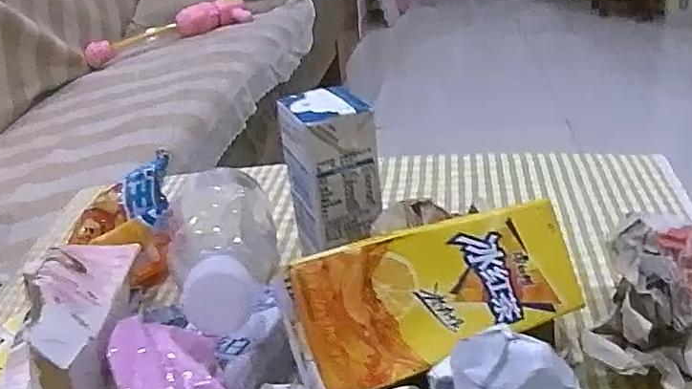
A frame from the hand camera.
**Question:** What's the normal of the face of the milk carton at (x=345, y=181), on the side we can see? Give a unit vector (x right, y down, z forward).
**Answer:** x=0.37, y=0.37, z=-0.85

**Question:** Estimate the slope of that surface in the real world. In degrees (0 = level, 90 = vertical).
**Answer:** 89°

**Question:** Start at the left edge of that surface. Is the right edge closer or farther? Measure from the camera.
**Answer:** farther

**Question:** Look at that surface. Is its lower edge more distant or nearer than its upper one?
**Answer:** more distant

